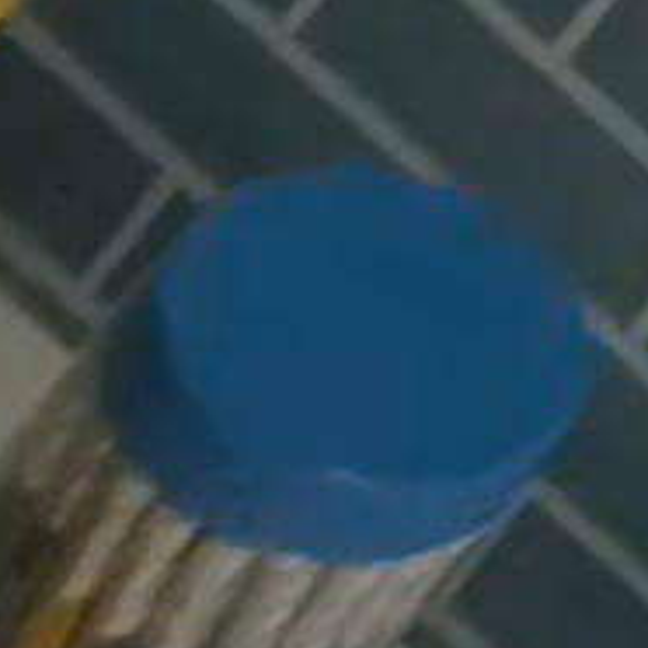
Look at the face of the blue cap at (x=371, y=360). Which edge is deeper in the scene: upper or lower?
Upper.

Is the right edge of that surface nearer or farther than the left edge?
Farther.

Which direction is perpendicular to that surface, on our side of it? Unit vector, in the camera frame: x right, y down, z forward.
x=0.46, y=-0.61, z=-0.65

